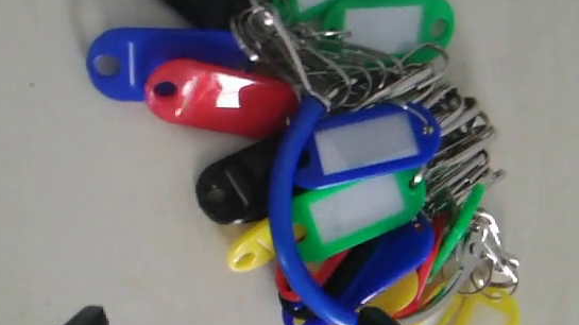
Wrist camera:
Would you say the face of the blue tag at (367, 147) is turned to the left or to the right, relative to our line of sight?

to the right

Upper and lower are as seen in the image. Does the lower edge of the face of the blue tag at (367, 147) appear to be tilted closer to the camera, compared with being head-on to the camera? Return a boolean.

true

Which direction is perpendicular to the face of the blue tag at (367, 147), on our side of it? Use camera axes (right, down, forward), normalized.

(0.10, -0.29, -0.95)

